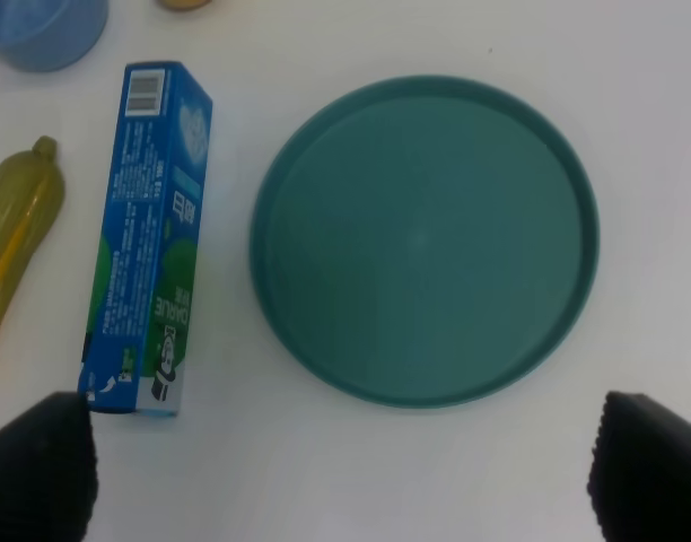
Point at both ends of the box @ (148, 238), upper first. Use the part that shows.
(166, 60) and (130, 413)
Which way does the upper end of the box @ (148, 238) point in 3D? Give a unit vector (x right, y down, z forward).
(0.04, -0.97, 0.22)
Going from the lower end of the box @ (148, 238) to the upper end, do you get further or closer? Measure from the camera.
Further
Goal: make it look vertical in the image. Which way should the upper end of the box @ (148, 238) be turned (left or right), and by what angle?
Turn it 6° left
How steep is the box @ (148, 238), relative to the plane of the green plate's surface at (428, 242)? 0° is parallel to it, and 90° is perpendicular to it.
1°
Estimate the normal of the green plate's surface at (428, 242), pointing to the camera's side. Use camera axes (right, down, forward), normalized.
(-0.21, -0.24, -0.95)
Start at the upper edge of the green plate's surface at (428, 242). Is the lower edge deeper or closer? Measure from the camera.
Closer
